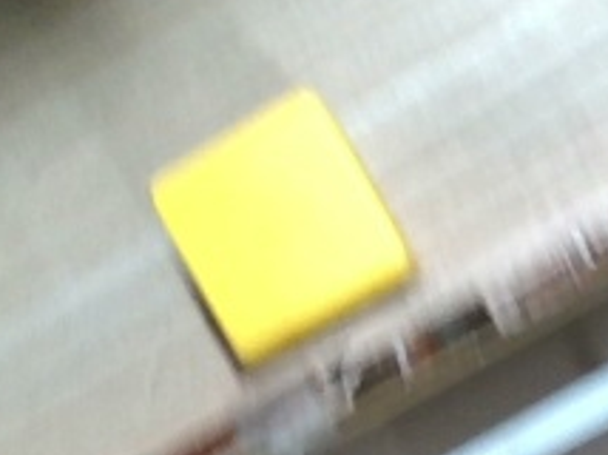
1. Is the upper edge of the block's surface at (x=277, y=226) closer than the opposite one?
Nope.
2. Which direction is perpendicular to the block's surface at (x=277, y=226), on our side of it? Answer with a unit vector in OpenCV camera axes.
(-0.15, -0.22, -0.96)
